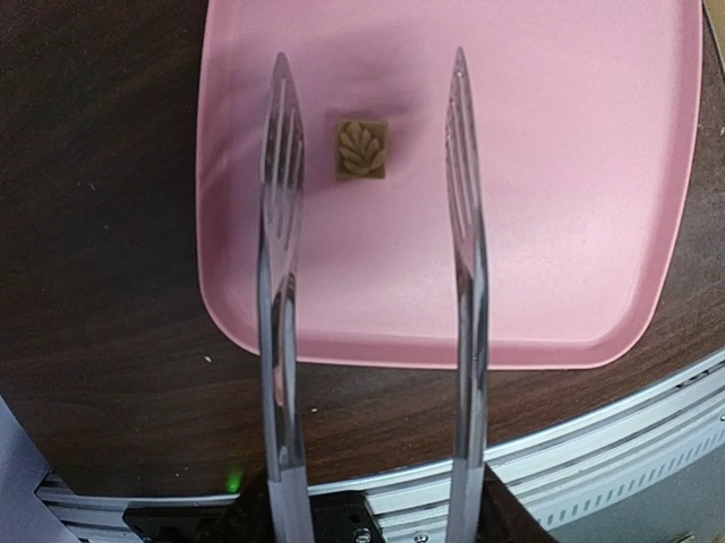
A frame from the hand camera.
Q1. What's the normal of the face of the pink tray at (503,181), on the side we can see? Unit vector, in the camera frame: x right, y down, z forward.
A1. x=0.02, y=0.32, z=-0.95

